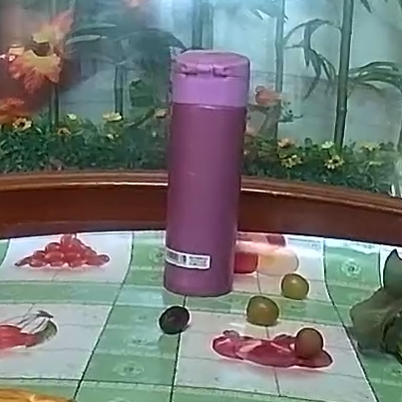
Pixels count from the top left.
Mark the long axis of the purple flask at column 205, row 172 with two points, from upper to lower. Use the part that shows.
column 214, row 50 and column 195, row 295
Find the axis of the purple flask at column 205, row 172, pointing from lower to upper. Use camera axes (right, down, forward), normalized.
x=0.08, y=-0.98, z=-0.19
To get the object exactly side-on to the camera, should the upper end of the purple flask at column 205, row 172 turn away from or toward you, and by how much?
Turn it away from me by 9°.
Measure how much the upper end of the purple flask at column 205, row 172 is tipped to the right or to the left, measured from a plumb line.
0°.
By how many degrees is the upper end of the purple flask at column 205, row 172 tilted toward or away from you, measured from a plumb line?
0°.
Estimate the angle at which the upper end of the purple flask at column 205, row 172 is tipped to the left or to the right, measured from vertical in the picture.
Right by 5°.
